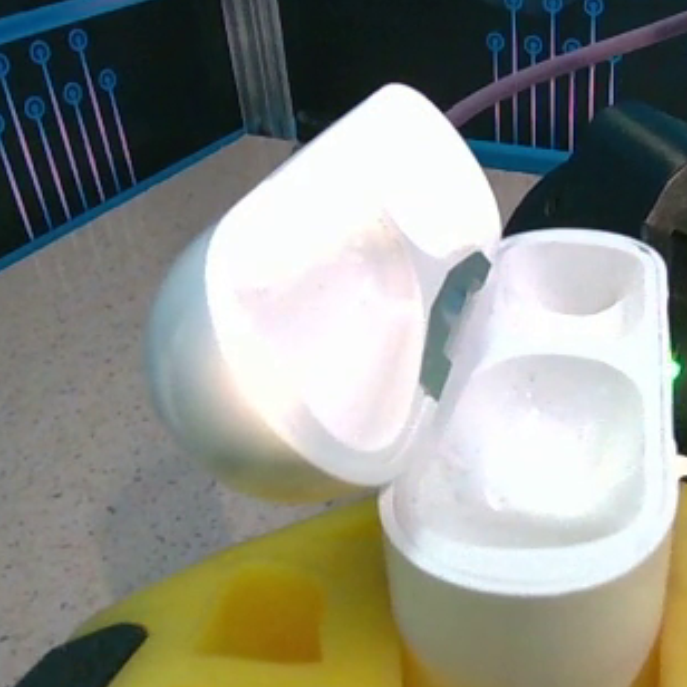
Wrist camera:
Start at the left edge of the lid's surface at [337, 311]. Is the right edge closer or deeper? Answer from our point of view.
Deeper

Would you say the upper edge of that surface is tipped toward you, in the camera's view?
No

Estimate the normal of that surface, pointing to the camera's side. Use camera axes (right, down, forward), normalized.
x=0.73, y=-0.46, z=-0.51

